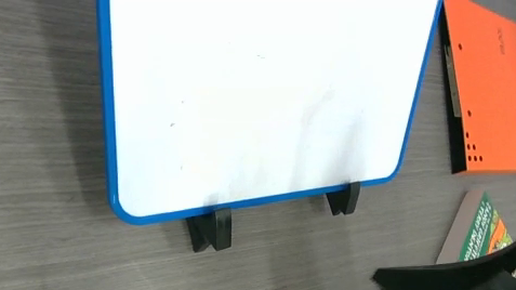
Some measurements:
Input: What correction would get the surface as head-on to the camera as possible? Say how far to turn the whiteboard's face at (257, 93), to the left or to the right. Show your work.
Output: Normal (right, down, forward): (0.59, 0.22, -0.77)
Result: Turn it left by 37°
